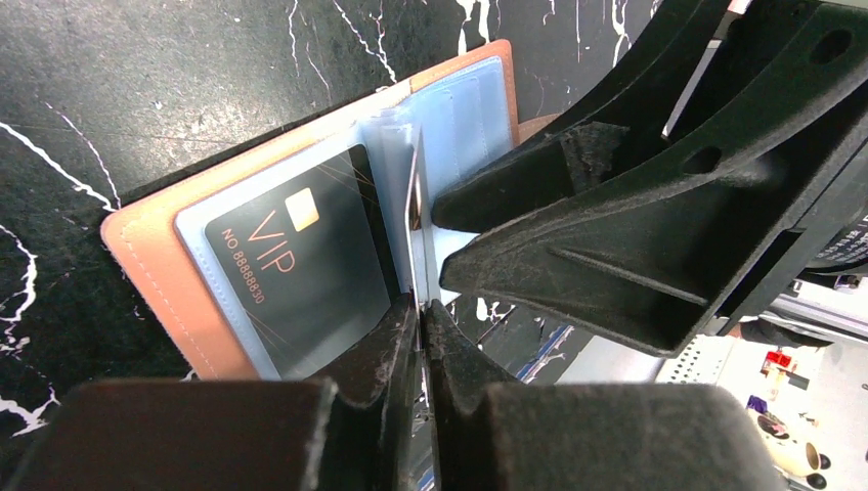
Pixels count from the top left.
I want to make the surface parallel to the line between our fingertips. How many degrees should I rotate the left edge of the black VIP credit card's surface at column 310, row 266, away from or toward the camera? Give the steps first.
Normal (right, down, forward): (0.75, 0.30, -0.58)
Line between the fingertips: (1.00, 0.00, 0.02)
Result: Turn it 48 deg away from the camera
